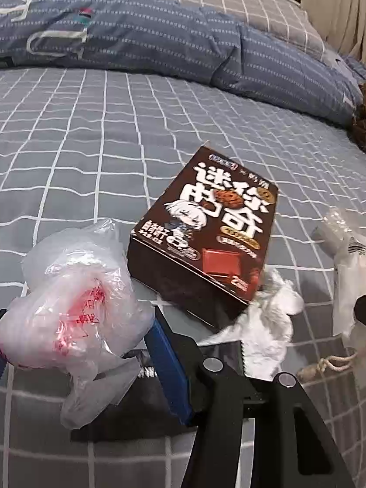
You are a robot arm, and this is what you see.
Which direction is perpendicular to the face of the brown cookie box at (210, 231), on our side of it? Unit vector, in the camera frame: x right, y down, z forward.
x=0.29, y=-0.61, z=-0.74
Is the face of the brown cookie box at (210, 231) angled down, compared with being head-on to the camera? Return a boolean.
false
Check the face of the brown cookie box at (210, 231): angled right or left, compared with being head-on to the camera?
right
